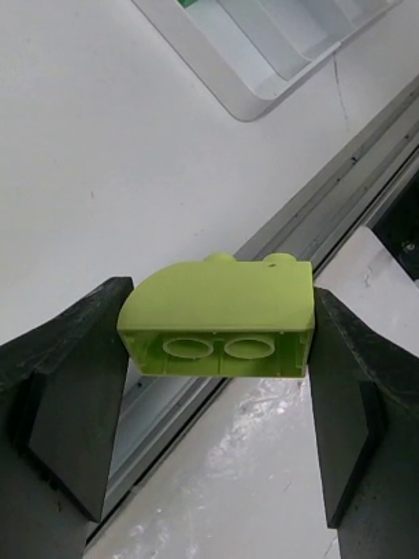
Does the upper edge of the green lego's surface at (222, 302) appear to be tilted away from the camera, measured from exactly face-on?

yes

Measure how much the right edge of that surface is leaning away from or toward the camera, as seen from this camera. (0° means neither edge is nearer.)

toward by 5 deg

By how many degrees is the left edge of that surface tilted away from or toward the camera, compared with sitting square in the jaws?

away by 3 deg

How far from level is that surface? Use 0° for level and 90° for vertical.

33 deg

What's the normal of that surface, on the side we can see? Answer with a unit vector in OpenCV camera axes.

x=-0.10, y=-0.47, z=-0.88

